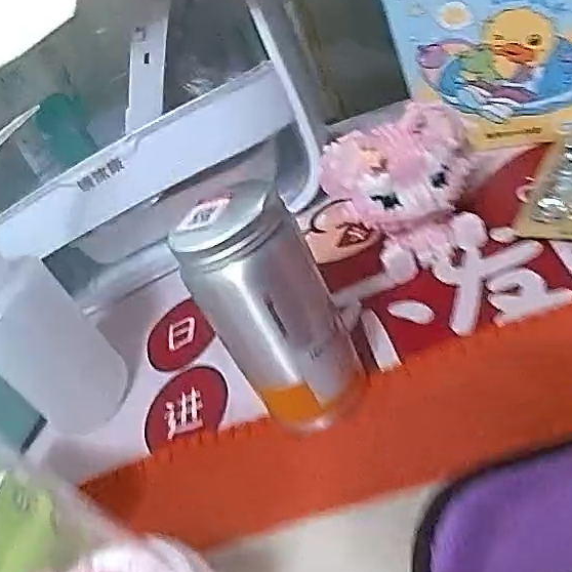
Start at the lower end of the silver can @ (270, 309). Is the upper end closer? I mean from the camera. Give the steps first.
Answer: Ends: upper (215, 197); lower (328, 421)
Axis, lower to upper (right, down, forward): x=-0.38, y=-0.79, z=-0.47
Result: yes
